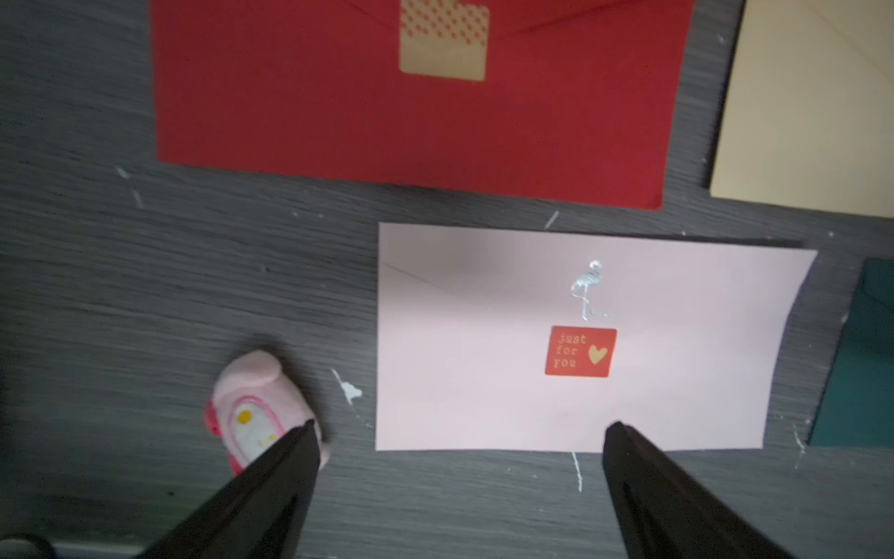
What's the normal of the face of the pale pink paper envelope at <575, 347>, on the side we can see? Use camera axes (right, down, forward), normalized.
[0.06, 0.22, -0.97]
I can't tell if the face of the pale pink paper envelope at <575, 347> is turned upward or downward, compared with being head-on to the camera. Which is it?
downward
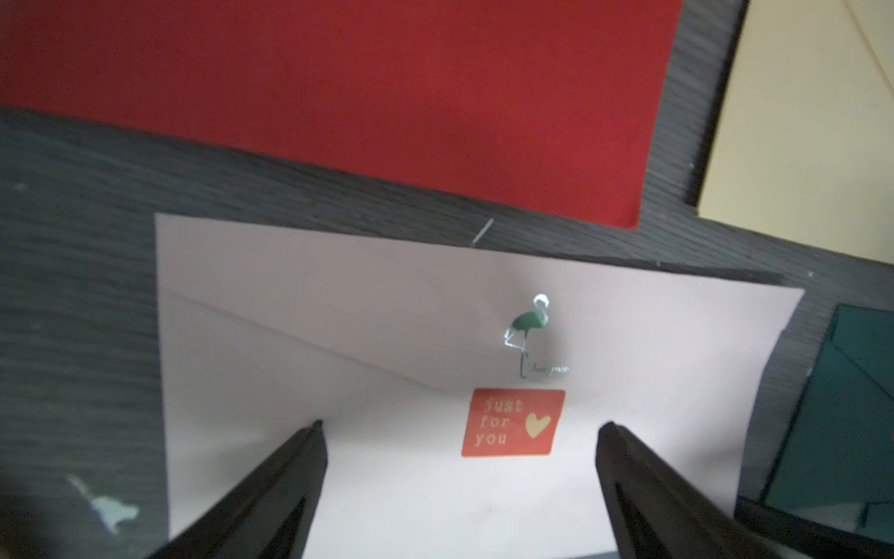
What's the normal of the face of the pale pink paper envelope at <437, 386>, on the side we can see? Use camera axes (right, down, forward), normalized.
[0.21, 0.25, -0.95]
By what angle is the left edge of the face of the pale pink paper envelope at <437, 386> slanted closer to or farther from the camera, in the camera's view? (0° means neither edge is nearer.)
closer to the camera by 13°
